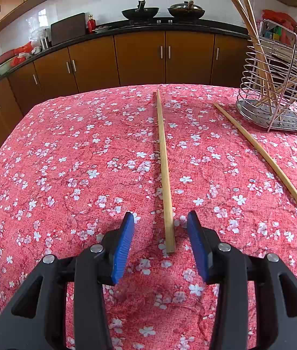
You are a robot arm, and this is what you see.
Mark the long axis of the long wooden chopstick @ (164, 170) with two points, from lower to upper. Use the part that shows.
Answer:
(171, 252) and (157, 89)
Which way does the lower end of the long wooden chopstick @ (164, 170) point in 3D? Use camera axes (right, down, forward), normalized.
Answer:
x=0.00, y=0.79, z=-0.62
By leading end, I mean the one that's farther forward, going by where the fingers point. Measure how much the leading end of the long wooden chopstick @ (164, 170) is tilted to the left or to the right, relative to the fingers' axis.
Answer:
3° to the left.
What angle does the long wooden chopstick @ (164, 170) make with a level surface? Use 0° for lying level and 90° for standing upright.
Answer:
0°.
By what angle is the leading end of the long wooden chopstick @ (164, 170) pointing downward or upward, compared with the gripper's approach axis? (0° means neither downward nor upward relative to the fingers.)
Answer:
37° upward.
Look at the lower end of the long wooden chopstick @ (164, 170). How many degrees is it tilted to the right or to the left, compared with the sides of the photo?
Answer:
5° to the right.
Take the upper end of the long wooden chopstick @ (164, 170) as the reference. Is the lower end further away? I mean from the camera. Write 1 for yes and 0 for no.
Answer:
0
